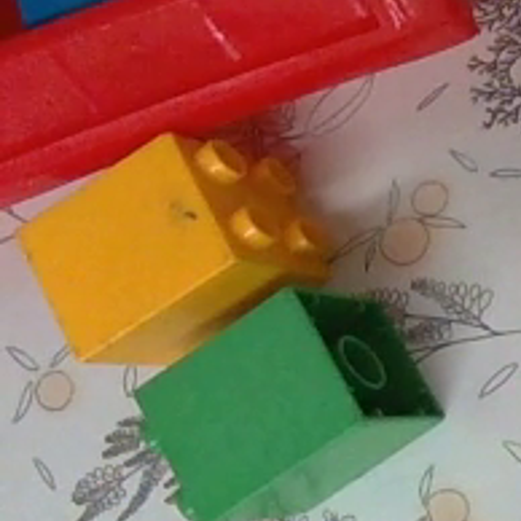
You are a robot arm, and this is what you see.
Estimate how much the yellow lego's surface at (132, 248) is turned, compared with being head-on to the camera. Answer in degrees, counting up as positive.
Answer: 9
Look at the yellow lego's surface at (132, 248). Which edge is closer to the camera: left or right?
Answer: right
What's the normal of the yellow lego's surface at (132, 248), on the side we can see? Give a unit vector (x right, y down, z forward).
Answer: x=-0.58, y=-0.11, z=-0.81
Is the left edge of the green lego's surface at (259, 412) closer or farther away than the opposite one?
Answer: farther away
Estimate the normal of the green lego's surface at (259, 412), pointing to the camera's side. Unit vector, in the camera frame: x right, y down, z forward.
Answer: x=-0.58, y=-0.13, z=-0.80
